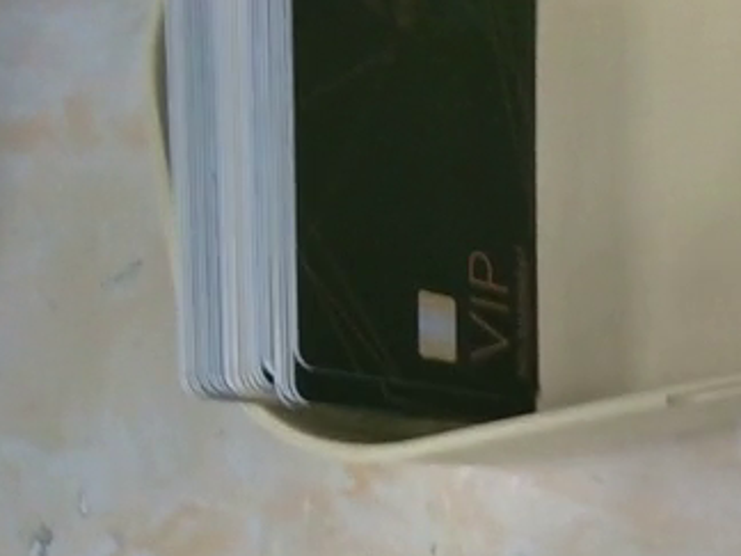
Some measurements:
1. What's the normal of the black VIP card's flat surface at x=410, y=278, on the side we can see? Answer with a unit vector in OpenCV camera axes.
x=0.69, y=-0.17, z=-0.70
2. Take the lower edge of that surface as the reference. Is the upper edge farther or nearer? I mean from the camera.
Farther.
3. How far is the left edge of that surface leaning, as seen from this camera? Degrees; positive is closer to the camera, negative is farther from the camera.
47
